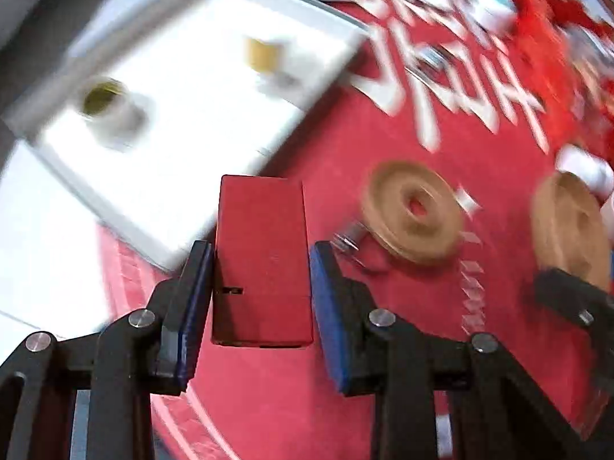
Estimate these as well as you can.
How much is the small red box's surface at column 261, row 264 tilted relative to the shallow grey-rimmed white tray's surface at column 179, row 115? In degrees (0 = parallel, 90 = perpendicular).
10°
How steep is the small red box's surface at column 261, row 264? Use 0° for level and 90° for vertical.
10°
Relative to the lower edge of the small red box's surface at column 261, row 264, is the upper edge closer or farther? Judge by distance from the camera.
Farther
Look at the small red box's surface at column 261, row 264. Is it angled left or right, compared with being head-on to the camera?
Right
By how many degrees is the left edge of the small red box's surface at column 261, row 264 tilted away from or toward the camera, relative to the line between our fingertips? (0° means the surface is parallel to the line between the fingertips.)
8° toward the camera
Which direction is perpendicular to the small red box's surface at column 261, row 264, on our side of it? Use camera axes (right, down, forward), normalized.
(0.26, -0.45, -0.86)
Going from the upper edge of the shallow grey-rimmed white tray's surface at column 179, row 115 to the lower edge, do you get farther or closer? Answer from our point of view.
Closer
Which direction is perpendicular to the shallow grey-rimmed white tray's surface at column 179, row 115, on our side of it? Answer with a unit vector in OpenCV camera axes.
(0.15, -0.33, -0.93)
